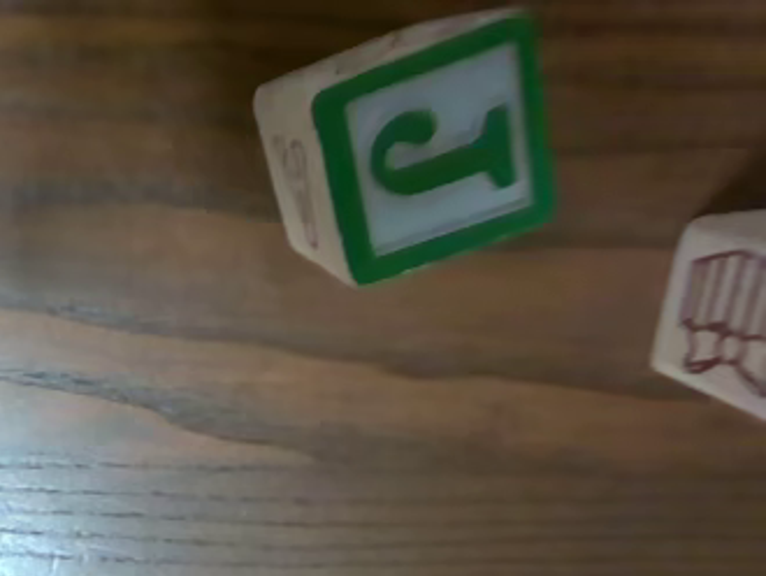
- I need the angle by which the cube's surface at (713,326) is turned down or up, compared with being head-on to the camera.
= 4 deg down
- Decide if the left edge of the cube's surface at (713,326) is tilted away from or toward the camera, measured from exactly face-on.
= away
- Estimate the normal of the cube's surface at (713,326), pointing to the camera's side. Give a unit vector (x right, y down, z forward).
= x=-0.93, y=0.04, z=-0.37
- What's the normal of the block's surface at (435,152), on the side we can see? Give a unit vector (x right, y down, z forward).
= x=0.38, y=0.25, z=-0.89
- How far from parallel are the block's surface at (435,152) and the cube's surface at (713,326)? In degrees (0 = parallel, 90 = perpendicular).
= 89 deg
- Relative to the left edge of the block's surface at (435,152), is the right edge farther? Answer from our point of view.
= yes
